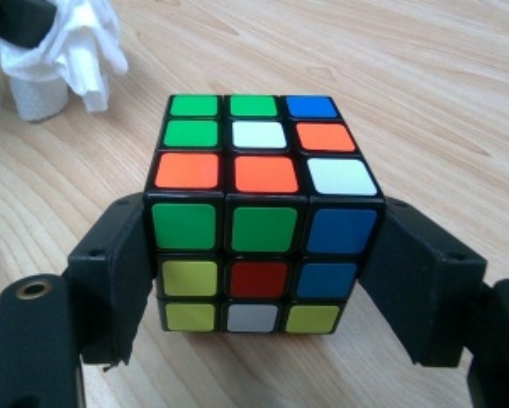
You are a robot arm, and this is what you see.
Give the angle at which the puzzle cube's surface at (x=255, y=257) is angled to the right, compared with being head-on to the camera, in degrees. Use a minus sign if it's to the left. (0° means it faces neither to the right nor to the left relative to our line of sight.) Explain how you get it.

Normal (right, down, forward): [0.06, 0.61, -0.79]
Result: 5

